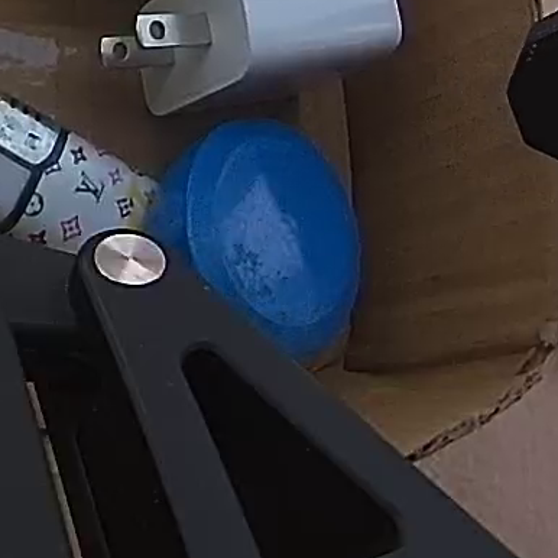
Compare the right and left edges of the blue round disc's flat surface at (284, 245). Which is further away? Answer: right
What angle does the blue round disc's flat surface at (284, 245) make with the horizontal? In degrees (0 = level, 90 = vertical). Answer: 4°
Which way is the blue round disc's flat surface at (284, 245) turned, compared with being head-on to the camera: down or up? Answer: up
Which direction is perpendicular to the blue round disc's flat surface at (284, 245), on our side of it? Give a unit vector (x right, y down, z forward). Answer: x=0.68, y=-0.12, z=-0.72
